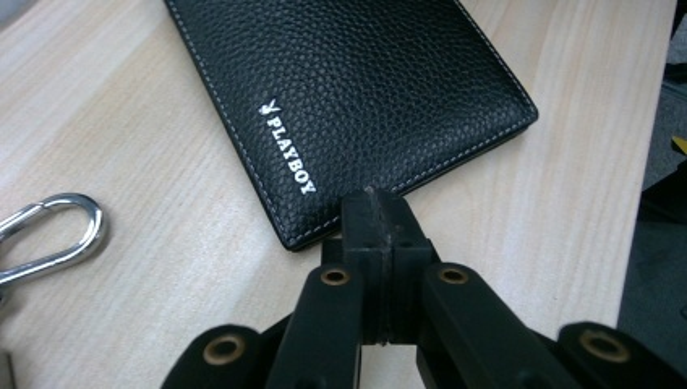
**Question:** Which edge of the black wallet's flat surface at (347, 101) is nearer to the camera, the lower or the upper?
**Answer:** Lower

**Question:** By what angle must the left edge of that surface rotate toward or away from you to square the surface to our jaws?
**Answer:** Turn it 5 degrees away from me

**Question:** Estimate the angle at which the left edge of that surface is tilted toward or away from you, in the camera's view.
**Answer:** 7 degrees toward

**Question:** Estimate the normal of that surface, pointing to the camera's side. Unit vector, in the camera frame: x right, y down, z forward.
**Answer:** x=0.09, y=-0.28, z=-0.96

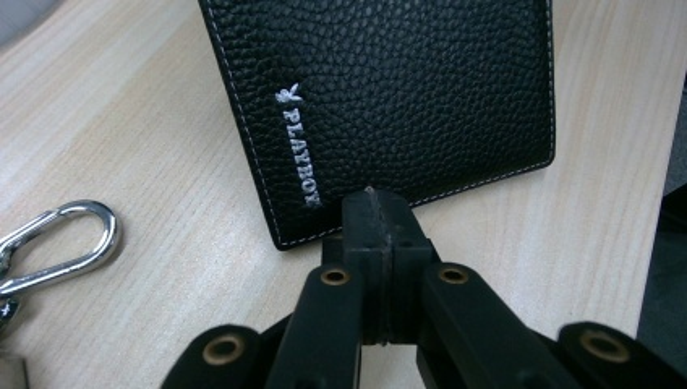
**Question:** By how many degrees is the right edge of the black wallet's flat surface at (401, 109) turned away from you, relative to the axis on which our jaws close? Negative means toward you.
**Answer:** 12

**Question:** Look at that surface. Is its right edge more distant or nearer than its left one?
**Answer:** More distant

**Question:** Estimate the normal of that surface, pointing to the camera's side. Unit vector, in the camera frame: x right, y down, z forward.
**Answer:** x=0.21, y=0.19, z=-0.96

